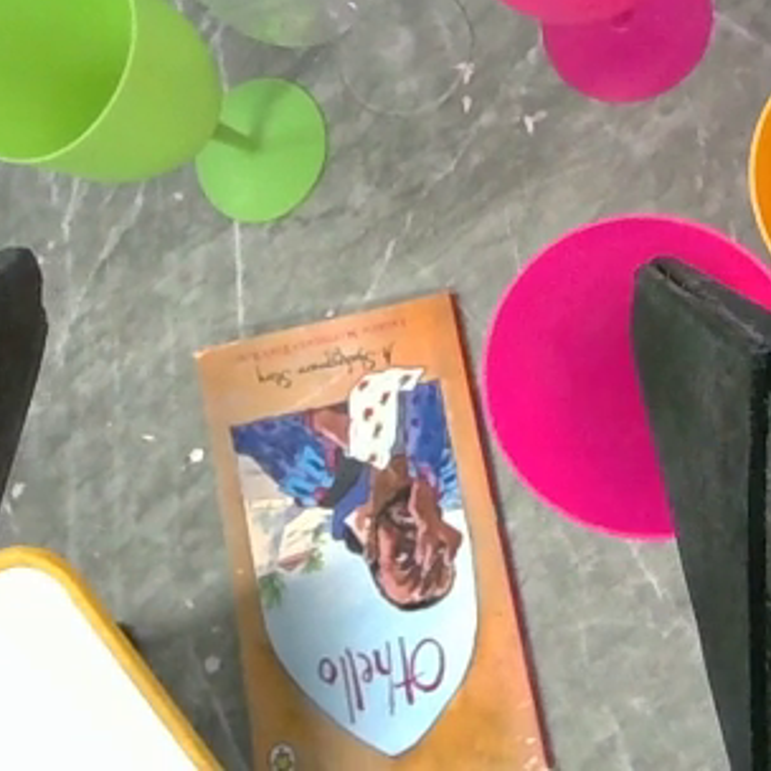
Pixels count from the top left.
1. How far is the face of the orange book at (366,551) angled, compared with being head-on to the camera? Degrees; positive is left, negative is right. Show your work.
Normal (right, down, forward): x=-0.33, y=0.01, z=-0.94
Result: 21
